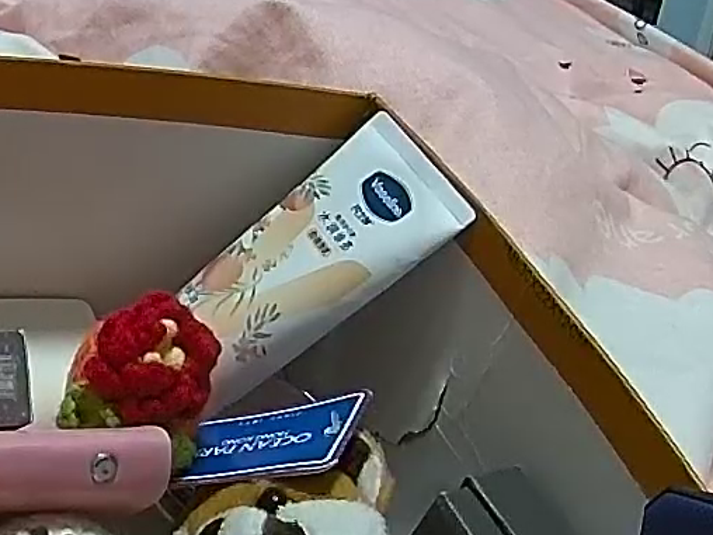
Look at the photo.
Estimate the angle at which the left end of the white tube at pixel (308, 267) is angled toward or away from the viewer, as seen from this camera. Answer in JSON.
{"direction": "toward", "degrees": 8}
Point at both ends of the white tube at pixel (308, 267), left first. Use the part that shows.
(182, 376) and (429, 155)
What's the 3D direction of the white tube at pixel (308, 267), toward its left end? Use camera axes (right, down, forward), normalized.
x=-0.75, y=0.64, z=-0.16
